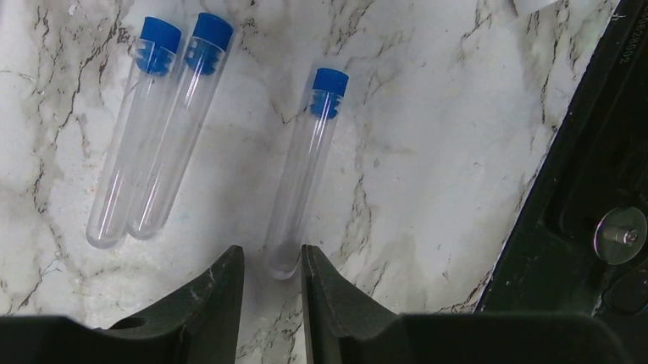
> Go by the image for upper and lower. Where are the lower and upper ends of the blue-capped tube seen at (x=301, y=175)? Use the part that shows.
(x=273, y=278) and (x=330, y=68)
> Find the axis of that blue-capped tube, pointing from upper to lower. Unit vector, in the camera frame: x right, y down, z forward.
(-0.27, 0.96, 0.05)
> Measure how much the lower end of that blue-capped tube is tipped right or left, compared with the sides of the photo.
15° left
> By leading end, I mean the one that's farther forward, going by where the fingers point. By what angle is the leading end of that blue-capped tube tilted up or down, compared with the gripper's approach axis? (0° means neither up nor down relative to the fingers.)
49° up
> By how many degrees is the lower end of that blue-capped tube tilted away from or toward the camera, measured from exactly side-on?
3° away
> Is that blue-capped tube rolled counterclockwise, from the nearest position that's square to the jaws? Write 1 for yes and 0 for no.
0
